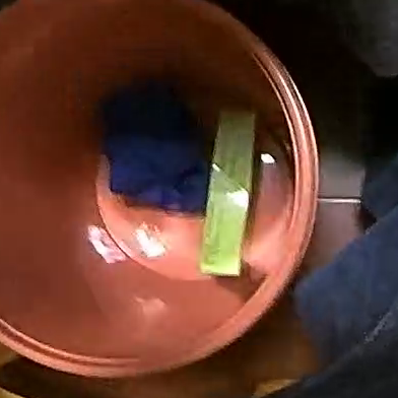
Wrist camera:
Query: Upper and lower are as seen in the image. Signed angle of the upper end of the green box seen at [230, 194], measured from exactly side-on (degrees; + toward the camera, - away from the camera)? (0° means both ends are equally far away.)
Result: 4
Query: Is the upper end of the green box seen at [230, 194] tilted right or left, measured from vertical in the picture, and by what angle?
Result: Right by 7 degrees
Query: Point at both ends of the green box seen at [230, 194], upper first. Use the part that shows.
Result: [239, 110] and [220, 277]
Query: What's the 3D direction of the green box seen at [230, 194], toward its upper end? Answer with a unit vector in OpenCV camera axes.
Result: (0.12, -0.99, -0.08)
